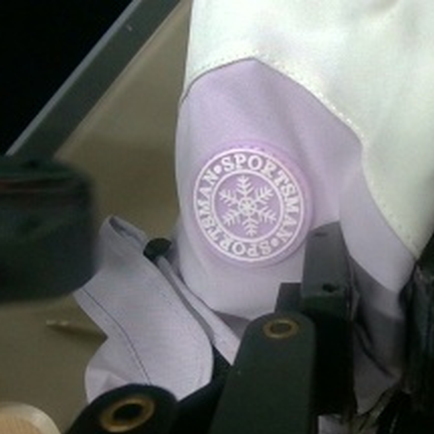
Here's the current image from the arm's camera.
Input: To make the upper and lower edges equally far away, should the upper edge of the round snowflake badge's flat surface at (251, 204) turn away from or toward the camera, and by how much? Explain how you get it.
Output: Normal (right, down, forward): (-0.32, 0.17, -0.93)
Result: Turn it 9° away from the camera.
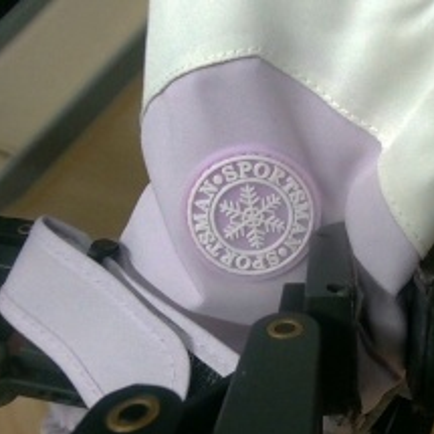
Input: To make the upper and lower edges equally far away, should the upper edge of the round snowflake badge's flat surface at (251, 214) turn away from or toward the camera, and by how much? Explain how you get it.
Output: Normal (right, down, forward): (-0.21, 0.25, -0.94)
Result: Turn it 15° away from the camera.
